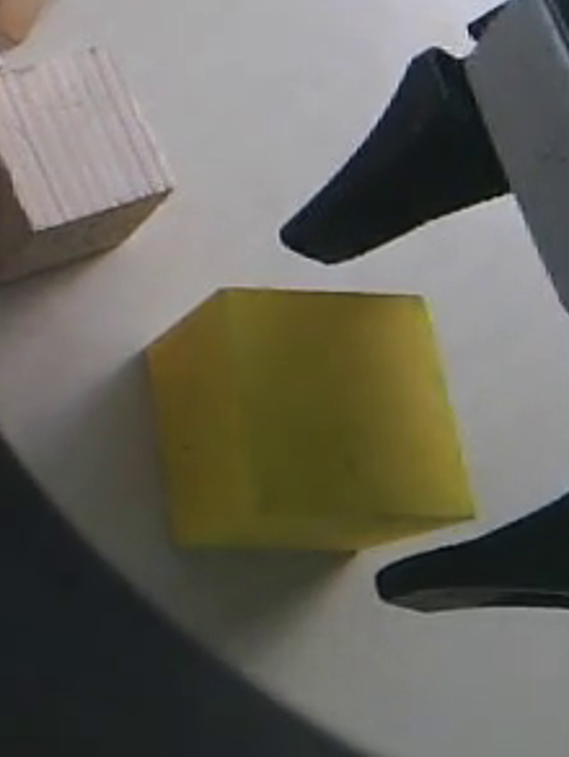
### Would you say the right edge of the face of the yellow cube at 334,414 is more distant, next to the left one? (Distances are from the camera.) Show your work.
Normal (right, down, forward): x=0.41, y=-0.26, z=-0.87
Result: yes

